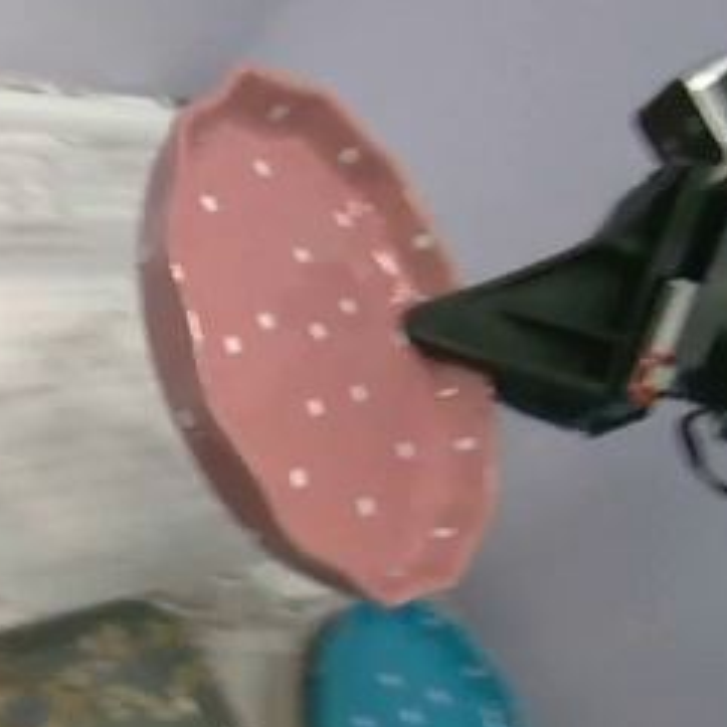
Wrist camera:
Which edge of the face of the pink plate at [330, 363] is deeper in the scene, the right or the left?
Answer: right
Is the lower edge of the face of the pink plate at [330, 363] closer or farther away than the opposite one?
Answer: closer
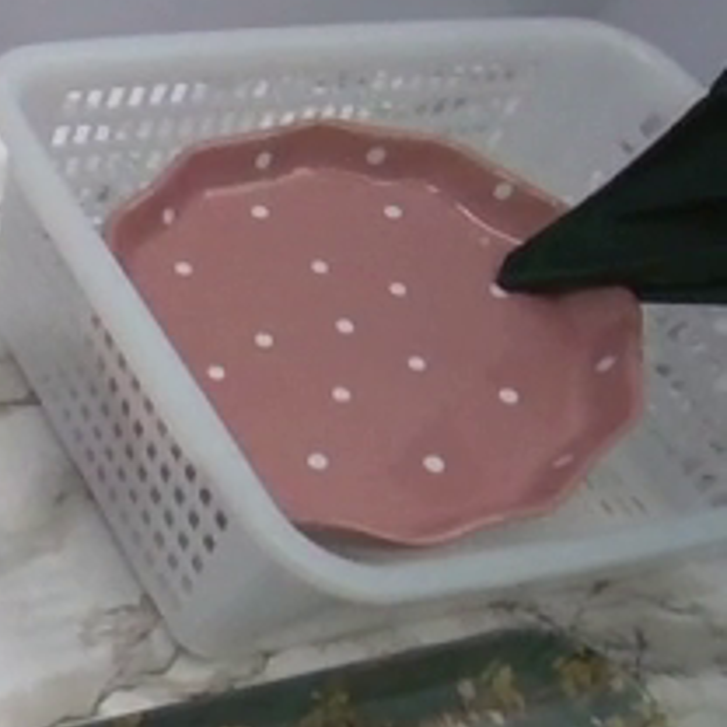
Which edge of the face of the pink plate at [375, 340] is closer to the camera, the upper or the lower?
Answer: lower
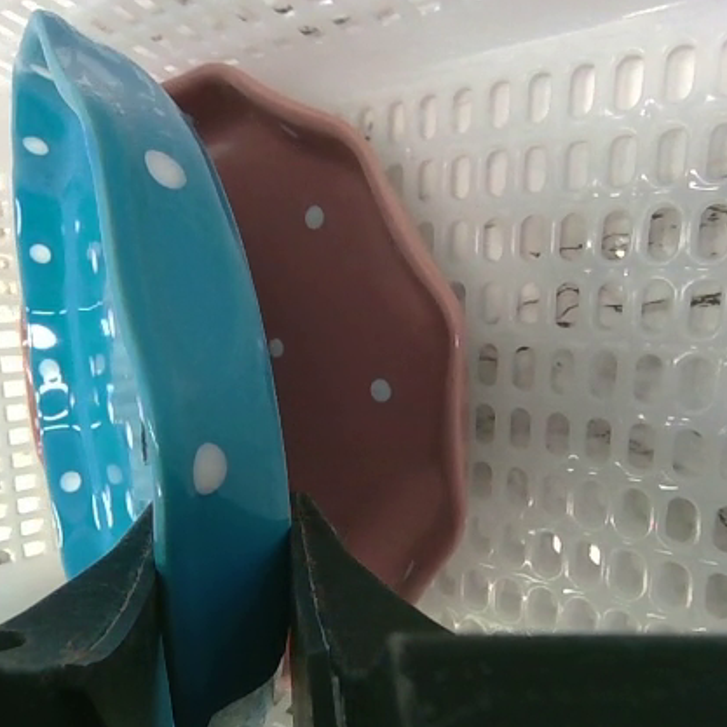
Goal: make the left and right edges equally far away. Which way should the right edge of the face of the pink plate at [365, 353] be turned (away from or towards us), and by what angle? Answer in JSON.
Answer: {"turn": "away", "degrees": 33}
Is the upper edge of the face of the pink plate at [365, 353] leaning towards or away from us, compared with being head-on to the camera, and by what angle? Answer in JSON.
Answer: {"direction": "towards", "degrees": 6}
